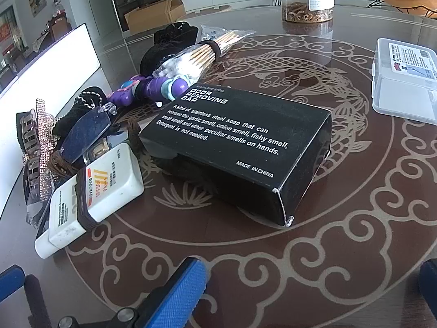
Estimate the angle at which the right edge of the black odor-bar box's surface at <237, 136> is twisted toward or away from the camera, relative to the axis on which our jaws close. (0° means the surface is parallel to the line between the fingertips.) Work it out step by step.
Normal (right, down, forward): (-0.30, -0.64, -0.71)
Line between the fingertips: (0.93, -0.01, -0.36)
Result: 1° toward the camera
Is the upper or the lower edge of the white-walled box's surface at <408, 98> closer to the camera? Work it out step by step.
Normal (right, down, forward): (-0.45, 0.64, -0.62)
Result: the upper edge
